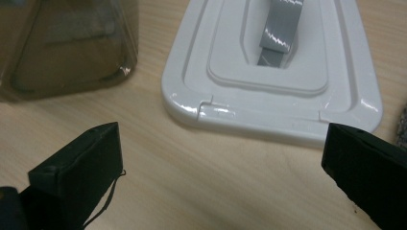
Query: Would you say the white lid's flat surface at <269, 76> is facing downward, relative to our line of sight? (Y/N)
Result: N
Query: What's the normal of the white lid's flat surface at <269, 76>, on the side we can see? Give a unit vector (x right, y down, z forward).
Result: [0.02, -0.53, -0.85]
